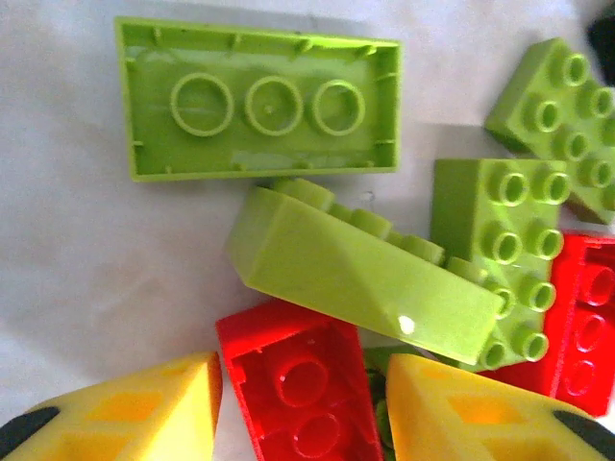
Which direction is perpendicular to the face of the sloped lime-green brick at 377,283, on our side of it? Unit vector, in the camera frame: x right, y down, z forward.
[0.33, 0.18, -0.92]

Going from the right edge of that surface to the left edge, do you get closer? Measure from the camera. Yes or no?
yes

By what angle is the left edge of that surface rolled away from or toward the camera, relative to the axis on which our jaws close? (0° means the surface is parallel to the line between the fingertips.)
19° toward

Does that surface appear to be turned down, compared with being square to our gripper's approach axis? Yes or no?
no

